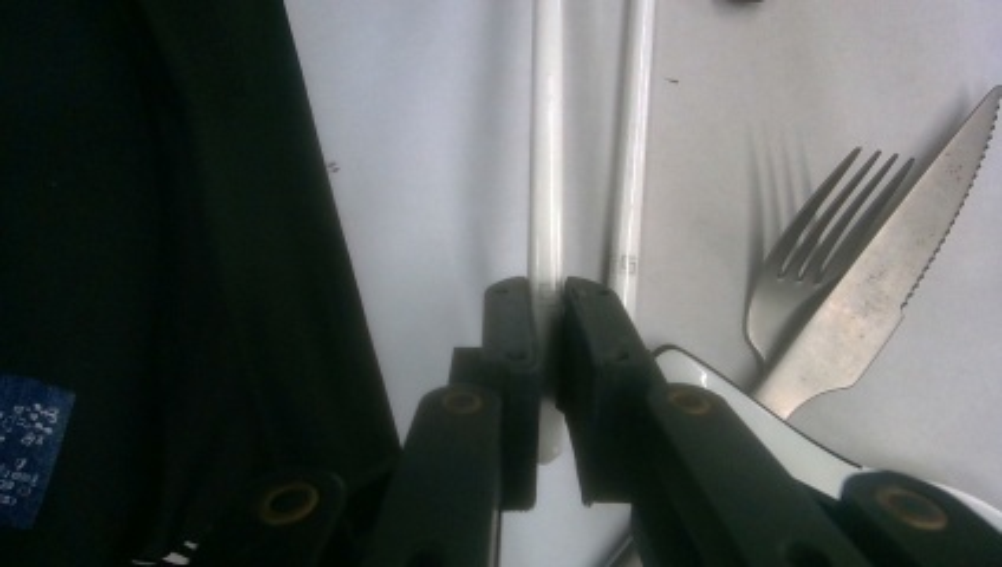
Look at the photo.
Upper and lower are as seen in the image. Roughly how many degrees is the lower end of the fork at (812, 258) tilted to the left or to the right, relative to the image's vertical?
To the left by 35 deg
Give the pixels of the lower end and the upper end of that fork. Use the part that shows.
(746, 352) and (888, 151)
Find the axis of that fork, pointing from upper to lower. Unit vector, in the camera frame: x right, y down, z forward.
[-0.58, 0.81, 0.00]
